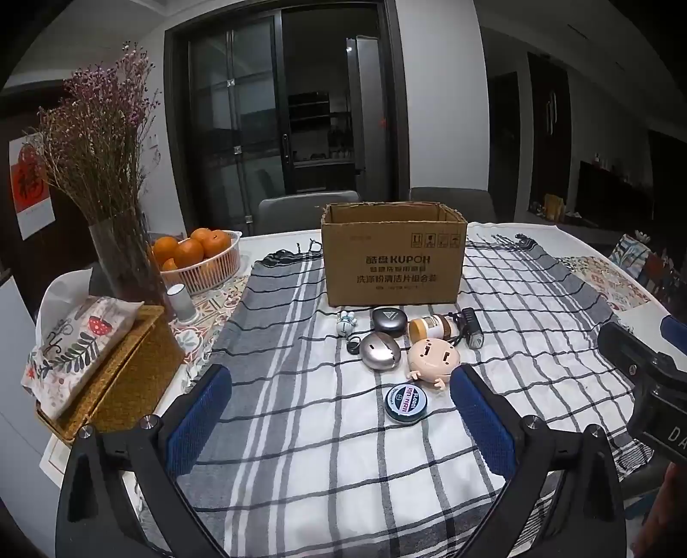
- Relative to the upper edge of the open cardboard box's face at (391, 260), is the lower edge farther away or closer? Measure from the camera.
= farther away
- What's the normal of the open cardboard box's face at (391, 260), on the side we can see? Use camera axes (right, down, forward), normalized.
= (-0.03, 0.50, -0.87)
